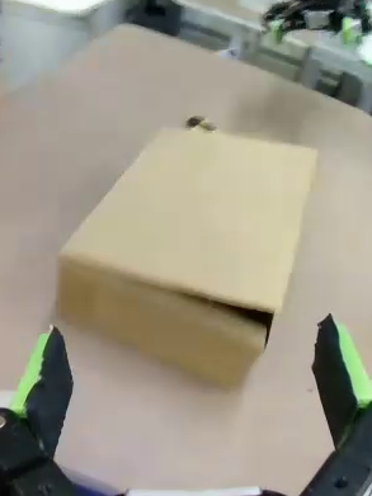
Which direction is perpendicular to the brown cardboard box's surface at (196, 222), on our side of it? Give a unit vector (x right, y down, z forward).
(0.03, -0.72, -0.69)
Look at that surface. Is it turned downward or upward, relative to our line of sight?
Upward.
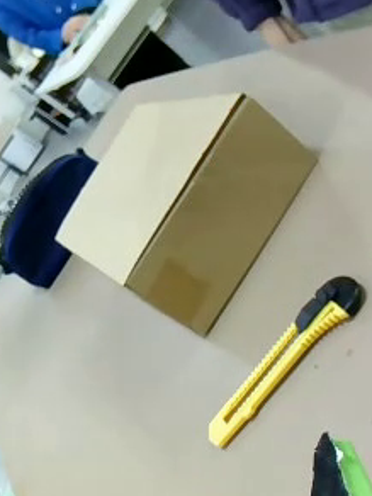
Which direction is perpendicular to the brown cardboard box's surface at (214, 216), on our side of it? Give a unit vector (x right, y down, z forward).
(0.34, 0.14, -0.93)
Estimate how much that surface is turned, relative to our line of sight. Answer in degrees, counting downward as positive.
6
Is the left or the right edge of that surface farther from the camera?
The right edge.
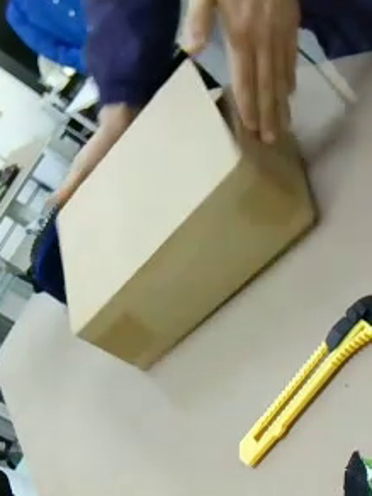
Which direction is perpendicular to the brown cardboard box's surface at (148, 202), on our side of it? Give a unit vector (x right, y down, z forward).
(-0.73, -0.42, -0.55)
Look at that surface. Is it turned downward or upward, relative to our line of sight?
Upward.
